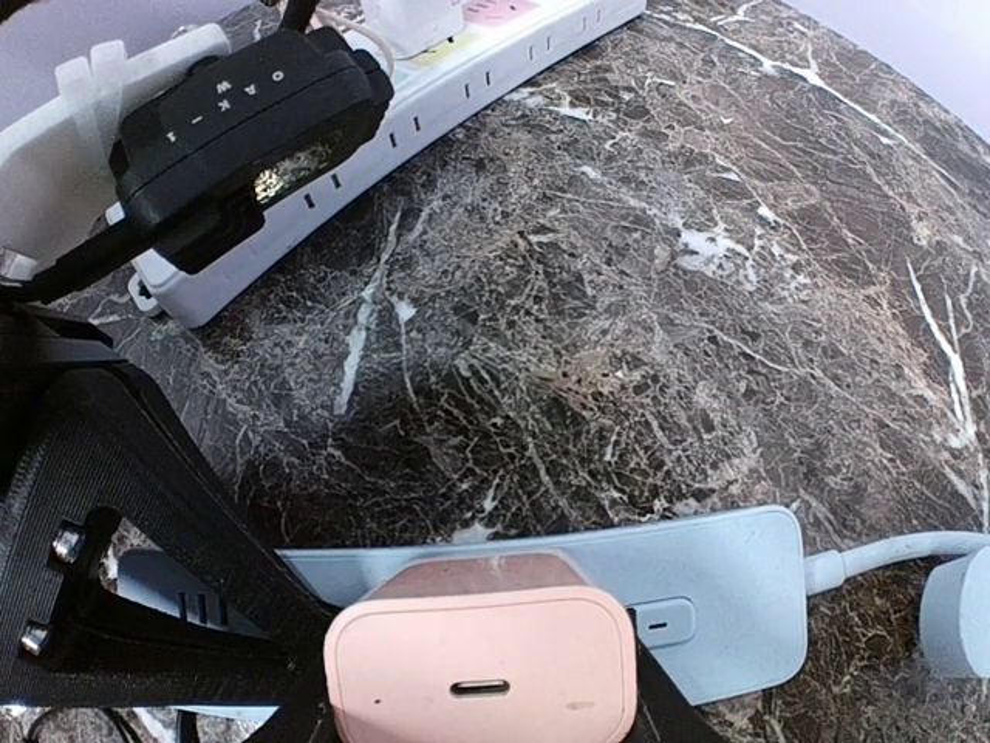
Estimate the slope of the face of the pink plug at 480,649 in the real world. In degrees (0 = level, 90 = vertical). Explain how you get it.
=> Normal (right, down, forward): (-0.02, -0.30, -0.95)
Up: (-0.07, -0.43, -0.90)
Result: 9°
